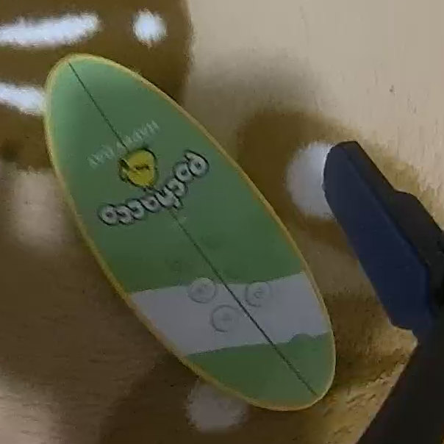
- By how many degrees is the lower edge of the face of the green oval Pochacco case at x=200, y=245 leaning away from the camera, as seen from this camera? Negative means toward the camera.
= -5
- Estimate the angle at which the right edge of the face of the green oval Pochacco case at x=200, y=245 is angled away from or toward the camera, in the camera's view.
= away by 8 degrees
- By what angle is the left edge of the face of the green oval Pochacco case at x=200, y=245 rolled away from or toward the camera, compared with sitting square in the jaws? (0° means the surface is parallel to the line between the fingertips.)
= toward by 1 degree
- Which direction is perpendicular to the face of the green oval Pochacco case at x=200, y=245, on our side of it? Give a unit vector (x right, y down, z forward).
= [0.18, -0.14, -0.97]
